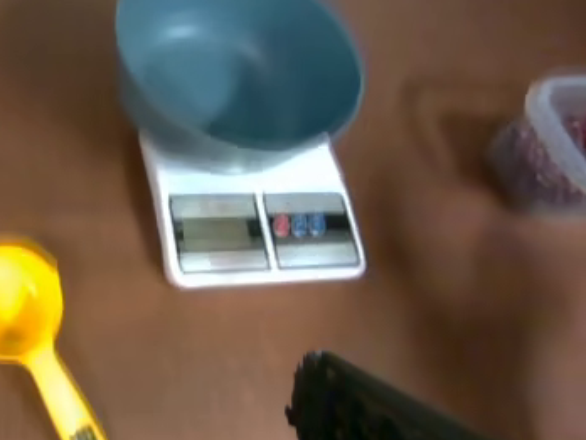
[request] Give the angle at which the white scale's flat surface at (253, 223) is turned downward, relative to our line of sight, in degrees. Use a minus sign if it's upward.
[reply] -20
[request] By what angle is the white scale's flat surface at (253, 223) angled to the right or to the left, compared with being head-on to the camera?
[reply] 31° right
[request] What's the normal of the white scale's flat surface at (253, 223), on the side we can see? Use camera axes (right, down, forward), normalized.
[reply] (0.55, -0.30, -0.78)
